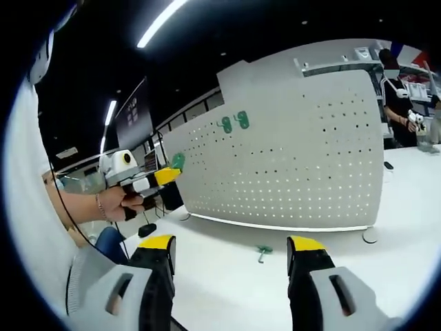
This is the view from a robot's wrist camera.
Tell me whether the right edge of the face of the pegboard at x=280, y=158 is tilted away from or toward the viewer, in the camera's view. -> toward the viewer
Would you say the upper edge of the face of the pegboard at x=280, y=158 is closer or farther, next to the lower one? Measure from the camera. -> closer
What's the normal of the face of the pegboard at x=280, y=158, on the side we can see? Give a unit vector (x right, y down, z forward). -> [-0.60, 0.30, -0.74]
